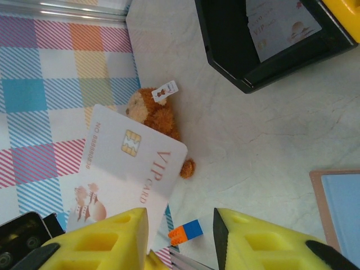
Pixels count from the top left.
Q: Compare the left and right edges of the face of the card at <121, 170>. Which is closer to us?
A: The right edge.
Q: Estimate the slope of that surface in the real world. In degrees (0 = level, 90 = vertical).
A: 37°.
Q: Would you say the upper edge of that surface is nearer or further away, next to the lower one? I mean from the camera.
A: Nearer.
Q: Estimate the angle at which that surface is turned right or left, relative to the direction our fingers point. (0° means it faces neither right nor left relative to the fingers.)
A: Left by 23°.
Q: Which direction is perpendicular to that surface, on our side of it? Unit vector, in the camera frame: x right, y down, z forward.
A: [-0.38, 0.16, -0.91]
